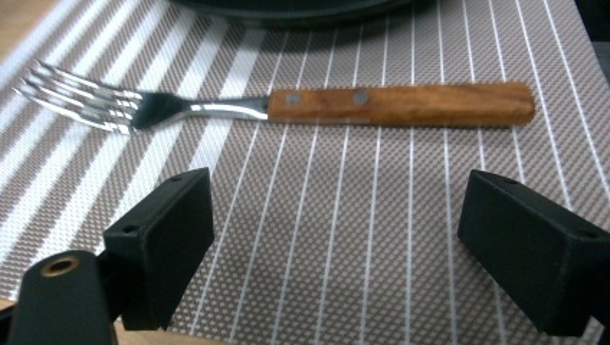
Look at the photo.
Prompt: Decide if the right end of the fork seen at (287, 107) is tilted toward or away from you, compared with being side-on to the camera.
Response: toward me

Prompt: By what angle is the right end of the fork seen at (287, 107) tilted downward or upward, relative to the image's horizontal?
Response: 0°

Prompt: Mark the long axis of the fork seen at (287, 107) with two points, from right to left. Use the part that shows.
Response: (534, 106) and (19, 110)

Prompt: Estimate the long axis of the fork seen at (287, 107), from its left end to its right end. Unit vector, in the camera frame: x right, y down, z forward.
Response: (0.97, 0.04, -0.23)

